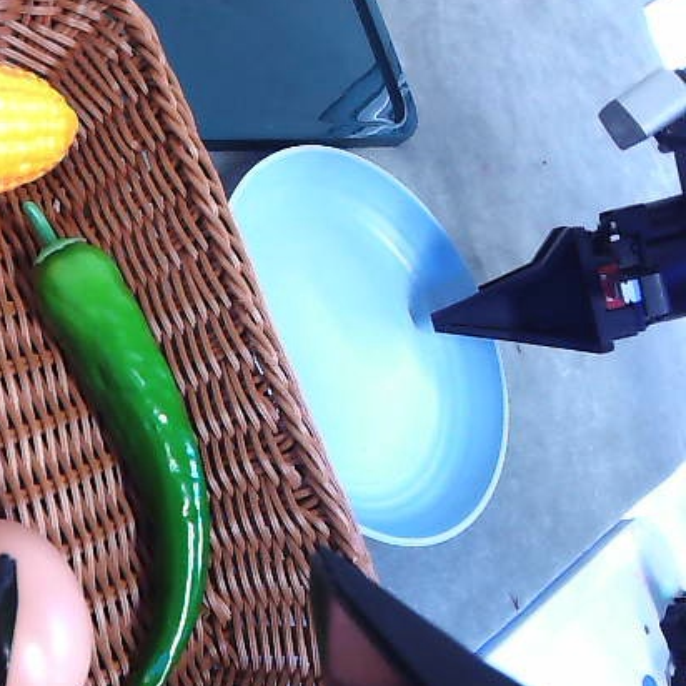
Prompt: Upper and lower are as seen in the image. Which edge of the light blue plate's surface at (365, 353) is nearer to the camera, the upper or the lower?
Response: lower

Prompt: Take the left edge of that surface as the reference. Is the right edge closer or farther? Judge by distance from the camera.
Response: farther

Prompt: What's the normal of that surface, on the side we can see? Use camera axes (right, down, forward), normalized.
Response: (0.71, -0.32, -0.63)

